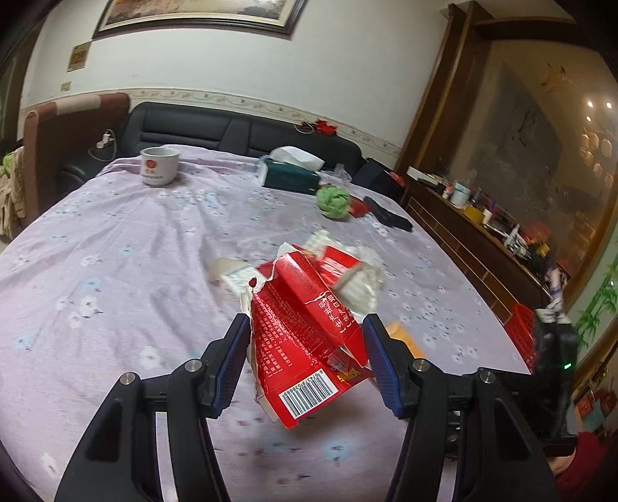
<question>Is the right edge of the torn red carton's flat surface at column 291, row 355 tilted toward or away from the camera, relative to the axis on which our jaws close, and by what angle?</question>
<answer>7 degrees toward</answer>
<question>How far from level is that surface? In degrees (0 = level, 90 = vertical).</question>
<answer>35 degrees</answer>
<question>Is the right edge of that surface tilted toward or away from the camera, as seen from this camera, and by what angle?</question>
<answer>10 degrees toward</answer>
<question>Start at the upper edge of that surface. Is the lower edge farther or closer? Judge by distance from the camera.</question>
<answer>closer</answer>
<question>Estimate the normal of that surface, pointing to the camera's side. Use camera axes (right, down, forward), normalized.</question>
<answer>[-0.11, -0.54, -0.83]</answer>
